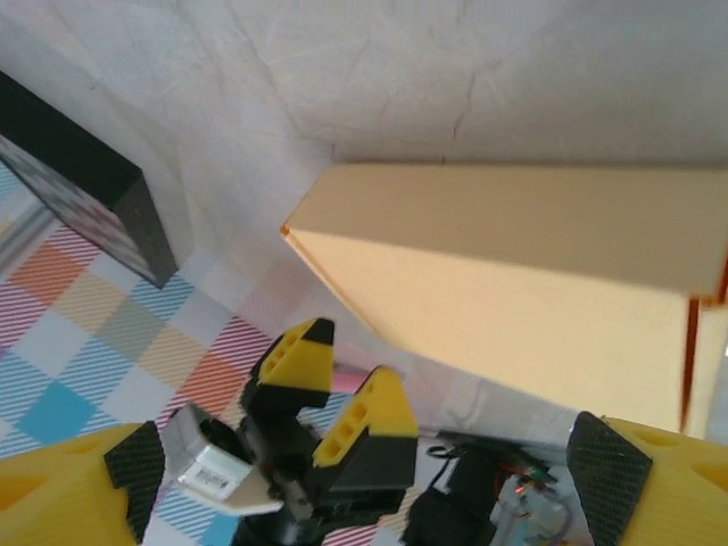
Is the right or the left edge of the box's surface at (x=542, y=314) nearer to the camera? The right edge
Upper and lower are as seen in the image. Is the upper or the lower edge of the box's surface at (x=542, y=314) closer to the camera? The upper edge
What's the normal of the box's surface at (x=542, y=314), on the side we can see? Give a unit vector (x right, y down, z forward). [-0.51, 0.77, -0.37]
